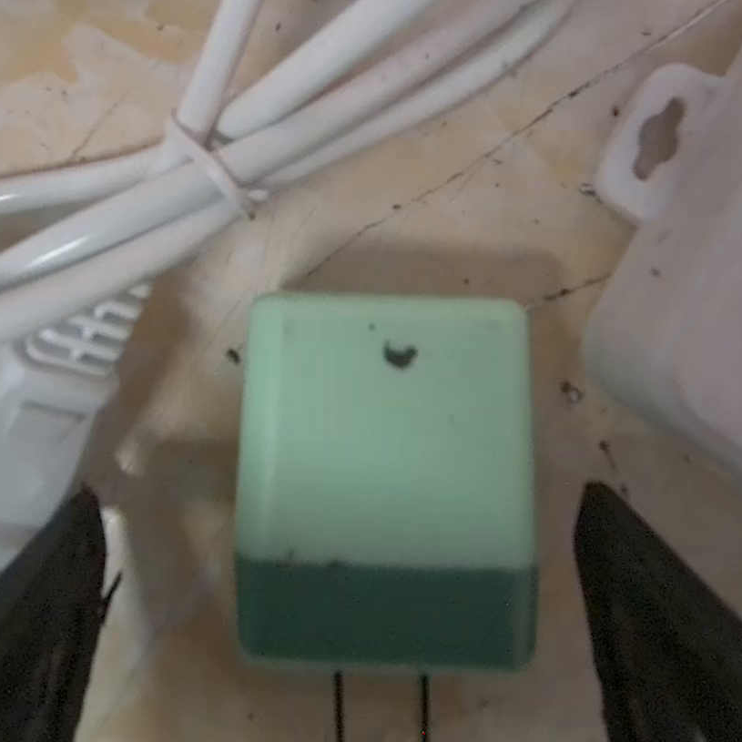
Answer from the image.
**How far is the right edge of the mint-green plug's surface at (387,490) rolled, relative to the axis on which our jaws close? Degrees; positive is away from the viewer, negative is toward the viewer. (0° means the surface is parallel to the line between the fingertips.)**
-1

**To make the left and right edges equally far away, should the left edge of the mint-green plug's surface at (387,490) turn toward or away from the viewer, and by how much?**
turn it away from the viewer by 4°

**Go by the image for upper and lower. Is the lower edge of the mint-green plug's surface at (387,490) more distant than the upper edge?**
yes

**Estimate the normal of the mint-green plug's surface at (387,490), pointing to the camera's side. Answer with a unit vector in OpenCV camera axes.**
[0.05, 0.21, -0.98]

